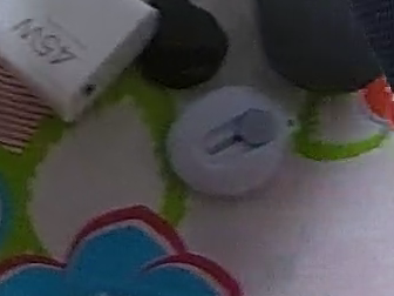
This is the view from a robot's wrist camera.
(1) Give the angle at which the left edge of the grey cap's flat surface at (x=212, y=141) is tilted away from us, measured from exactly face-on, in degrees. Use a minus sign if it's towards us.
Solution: -4
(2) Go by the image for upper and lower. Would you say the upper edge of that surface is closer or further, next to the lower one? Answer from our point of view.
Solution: Further.
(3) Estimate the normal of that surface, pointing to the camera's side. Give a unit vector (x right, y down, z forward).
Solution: [0.06, -0.31, -0.95]
